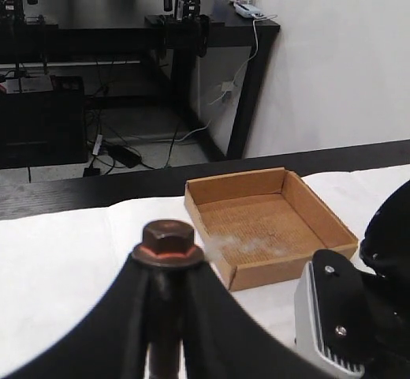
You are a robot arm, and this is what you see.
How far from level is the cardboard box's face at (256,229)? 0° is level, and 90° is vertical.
1°
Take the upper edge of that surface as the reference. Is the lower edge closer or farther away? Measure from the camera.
Closer
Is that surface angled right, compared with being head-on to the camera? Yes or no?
Yes
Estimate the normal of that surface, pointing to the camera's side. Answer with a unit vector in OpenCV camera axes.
(0.13, -0.78, -0.61)
